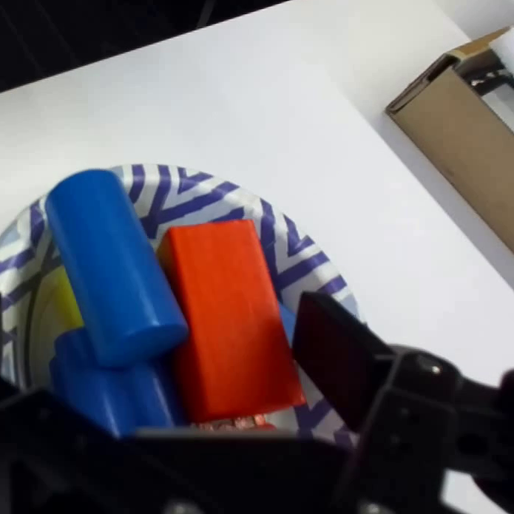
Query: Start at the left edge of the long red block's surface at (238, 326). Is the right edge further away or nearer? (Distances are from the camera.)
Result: further away
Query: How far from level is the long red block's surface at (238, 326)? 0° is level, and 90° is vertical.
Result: 9 degrees
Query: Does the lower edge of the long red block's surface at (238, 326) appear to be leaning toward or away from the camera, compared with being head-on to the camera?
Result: toward
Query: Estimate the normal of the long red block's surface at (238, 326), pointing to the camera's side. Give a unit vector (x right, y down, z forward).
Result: (0.36, -0.44, -0.82)
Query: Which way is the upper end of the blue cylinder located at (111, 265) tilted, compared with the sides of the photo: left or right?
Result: left
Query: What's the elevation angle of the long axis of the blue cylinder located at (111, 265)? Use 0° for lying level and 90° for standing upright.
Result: 8 degrees
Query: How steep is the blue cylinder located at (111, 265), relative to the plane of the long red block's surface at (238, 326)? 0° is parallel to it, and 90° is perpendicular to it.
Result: 5 degrees
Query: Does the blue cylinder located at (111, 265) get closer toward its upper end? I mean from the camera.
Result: no
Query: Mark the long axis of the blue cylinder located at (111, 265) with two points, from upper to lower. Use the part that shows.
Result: (76, 173) and (147, 359)
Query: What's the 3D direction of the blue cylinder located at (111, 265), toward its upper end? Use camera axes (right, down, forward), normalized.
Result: (-0.42, -0.83, 0.36)
